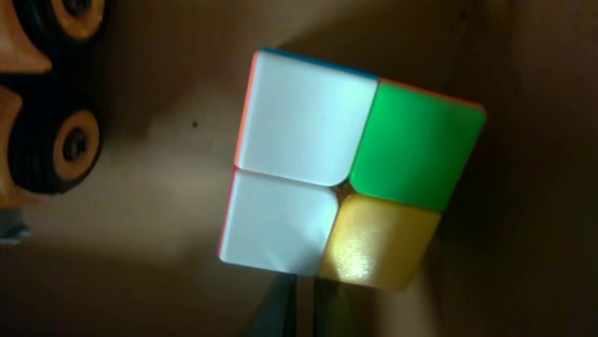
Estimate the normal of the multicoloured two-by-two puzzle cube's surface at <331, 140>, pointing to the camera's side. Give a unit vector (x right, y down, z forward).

x=0.01, y=0.34, z=-0.94

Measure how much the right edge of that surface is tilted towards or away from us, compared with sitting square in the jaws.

Away by 1 degree.

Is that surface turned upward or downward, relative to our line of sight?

Down.

